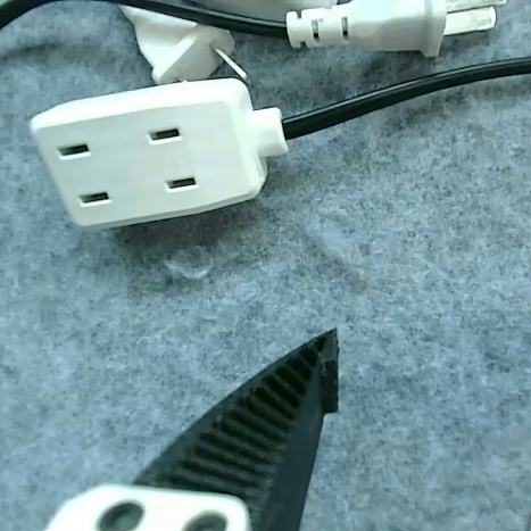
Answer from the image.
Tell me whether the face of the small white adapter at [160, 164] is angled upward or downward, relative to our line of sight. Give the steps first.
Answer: Normal (right, down, forward): [-0.15, 0.42, -0.90]
Result: down
